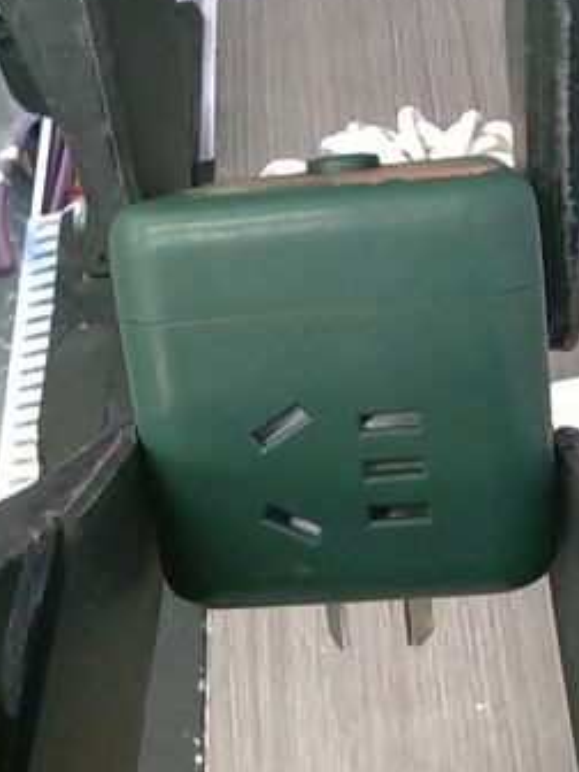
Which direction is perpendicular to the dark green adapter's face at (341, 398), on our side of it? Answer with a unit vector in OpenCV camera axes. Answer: x=-0.14, y=0.26, z=-0.95
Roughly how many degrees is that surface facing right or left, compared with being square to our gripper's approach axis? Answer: Left by 3 degrees.
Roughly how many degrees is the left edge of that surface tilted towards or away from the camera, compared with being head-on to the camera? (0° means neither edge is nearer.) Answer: Away by 5 degrees.
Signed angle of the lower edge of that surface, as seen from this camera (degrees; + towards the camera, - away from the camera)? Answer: -16
